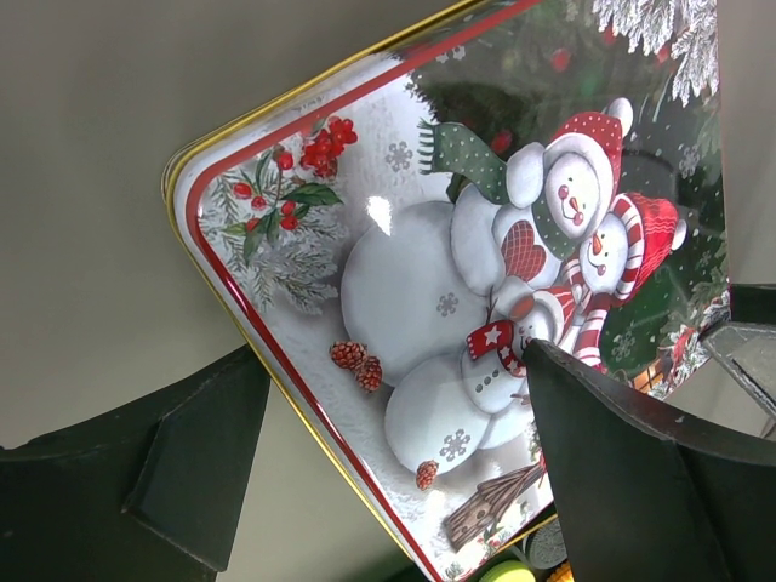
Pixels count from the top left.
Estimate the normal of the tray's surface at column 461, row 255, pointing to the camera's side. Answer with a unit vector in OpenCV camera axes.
(0.42, 0.27, -0.87)
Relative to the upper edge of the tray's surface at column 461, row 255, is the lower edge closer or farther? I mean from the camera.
Farther.
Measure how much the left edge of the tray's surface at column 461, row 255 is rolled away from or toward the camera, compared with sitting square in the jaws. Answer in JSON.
{"direction": "toward", "degrees": 27}
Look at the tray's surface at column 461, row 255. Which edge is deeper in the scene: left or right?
Right.
